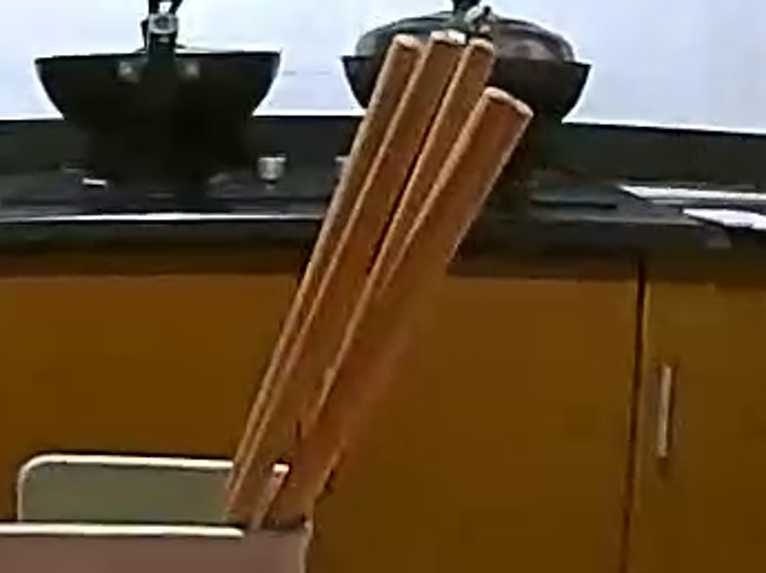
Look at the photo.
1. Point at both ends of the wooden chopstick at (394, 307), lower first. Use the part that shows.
(280, 531) and (509, 84)
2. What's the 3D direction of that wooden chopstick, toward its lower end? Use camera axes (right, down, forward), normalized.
[-0.41, 0.81, 0.41]
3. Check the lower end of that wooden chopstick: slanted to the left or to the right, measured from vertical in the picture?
Left
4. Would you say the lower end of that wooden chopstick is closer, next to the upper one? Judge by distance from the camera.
Nope
